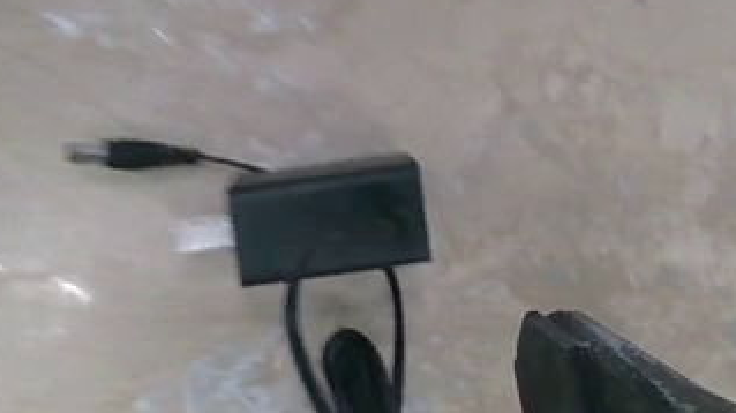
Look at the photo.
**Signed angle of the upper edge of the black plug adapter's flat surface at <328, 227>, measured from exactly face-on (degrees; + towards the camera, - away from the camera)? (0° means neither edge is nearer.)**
6

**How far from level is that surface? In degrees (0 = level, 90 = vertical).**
8°

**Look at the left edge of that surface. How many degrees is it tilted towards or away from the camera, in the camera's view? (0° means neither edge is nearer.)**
5° towards the camera

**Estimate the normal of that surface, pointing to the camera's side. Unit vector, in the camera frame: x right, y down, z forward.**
[0.12, 0.08, -0.99]

